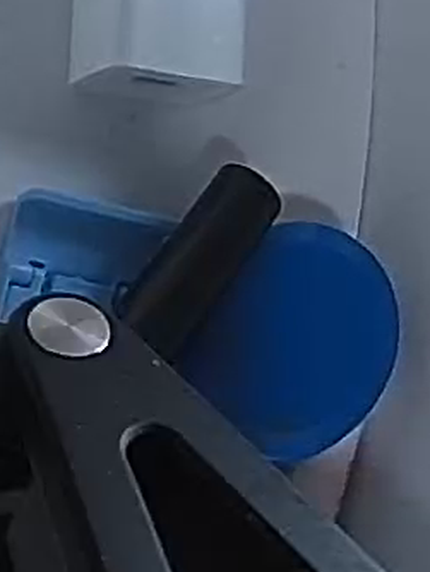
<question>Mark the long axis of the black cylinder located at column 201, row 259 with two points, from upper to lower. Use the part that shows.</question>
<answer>column 259, row 174 and column 139, row 341</answer>
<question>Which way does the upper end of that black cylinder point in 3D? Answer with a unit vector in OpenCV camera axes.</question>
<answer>(0.55, -0.77, 0.33)</answer>
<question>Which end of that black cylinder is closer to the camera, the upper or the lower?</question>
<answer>Lower</answer>
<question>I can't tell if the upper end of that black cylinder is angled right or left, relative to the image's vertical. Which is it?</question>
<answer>Right</answer>
